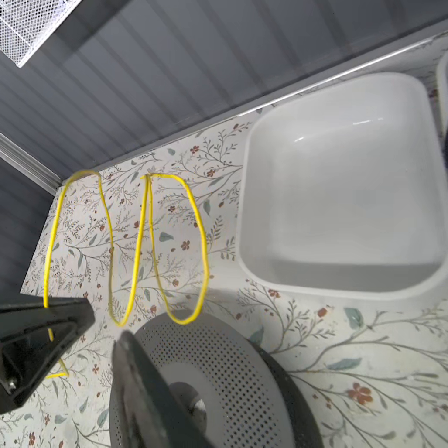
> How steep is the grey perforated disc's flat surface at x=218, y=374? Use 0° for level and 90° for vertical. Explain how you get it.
Normal (right, down, forward): x=-0.46, y=-0.44, z=-0.77
Up: x=-0.46, y=-0.45, z=-0.77
Result: 0°
